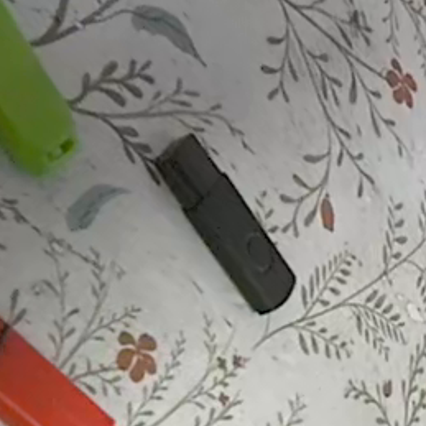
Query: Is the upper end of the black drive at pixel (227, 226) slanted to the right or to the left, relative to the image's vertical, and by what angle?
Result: 35° left
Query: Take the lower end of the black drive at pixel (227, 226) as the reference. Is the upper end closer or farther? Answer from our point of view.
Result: Closer
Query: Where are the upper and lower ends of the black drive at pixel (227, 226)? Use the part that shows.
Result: (169, 144) and (283, 304)
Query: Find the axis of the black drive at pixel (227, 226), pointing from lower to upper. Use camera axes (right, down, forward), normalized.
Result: (-0.58, -0.80, -0.18)
